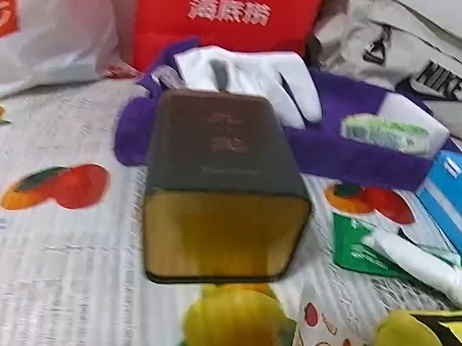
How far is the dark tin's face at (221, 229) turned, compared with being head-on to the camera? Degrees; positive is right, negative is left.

7

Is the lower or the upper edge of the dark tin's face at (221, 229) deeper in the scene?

Lower.

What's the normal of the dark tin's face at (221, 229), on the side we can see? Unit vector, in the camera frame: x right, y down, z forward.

(0.10, 0.57, -0.82)

